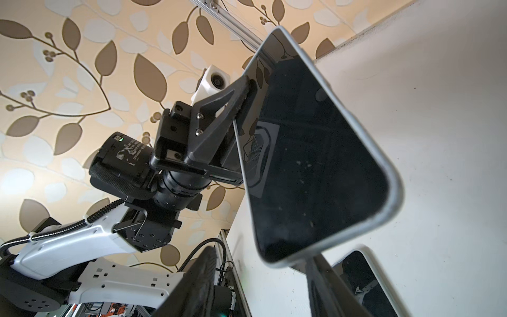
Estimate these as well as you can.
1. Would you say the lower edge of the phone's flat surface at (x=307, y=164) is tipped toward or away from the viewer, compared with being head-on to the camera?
Toward the viewer.
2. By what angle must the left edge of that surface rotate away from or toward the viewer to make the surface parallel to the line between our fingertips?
Turn it 50° toward the viewer.
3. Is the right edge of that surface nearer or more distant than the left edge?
Nearer.
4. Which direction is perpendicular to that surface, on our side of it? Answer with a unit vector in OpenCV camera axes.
x=-0.78, y=-0.27, z=-0.57
